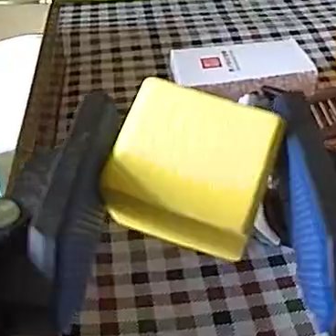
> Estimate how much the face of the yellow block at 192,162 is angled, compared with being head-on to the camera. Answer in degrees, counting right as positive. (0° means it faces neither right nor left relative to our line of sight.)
-1
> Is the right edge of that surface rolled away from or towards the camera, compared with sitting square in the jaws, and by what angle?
2 deg towards the camera
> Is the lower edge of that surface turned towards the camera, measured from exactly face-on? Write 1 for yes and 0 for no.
1
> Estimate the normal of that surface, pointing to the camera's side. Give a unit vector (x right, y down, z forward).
[-0.06, -0.28, -0.96]
